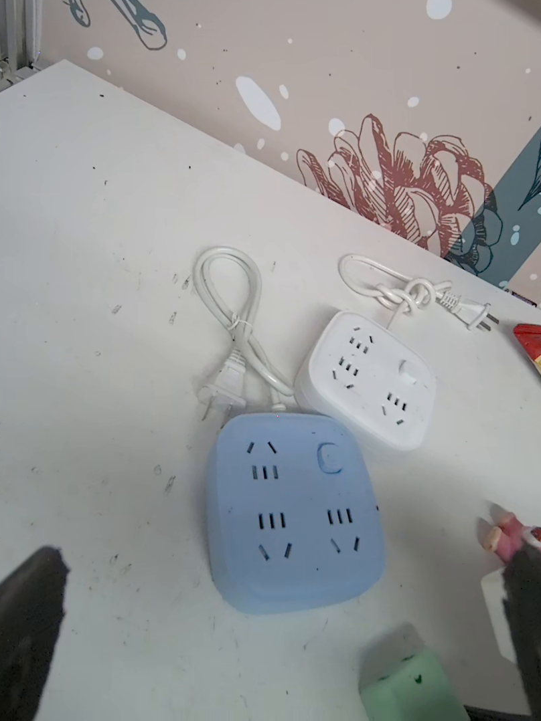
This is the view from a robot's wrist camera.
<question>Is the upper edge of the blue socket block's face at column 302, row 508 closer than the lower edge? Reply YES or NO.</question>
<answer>NO</answer>
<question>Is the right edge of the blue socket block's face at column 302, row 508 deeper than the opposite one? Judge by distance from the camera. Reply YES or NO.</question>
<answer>YES</answer>
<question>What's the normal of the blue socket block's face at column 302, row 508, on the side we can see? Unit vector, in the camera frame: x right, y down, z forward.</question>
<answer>x=0.34, y=-0.55, z=-0.76</answer>
